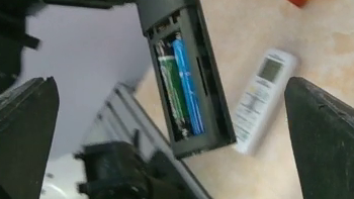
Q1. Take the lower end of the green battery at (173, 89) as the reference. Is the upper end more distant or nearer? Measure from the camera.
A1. more distant

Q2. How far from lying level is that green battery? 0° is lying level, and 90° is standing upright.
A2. 25°

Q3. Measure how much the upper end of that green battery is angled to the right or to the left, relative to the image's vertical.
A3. left by 14°

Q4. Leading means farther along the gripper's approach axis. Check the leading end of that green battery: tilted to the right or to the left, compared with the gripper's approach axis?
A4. left

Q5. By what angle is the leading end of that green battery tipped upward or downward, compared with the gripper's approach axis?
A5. up by 22°

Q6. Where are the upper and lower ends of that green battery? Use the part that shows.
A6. (161, 42) and (186, 137)

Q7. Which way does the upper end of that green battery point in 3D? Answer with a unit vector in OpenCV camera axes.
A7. [-0.25, -0.96, 0.14]

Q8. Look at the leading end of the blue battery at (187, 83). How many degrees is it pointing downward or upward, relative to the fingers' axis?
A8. up by 24°

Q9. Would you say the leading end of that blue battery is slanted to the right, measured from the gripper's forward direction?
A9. no

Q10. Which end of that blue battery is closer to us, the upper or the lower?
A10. lower

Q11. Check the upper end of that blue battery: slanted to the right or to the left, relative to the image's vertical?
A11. left

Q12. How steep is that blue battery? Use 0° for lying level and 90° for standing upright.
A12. 25°

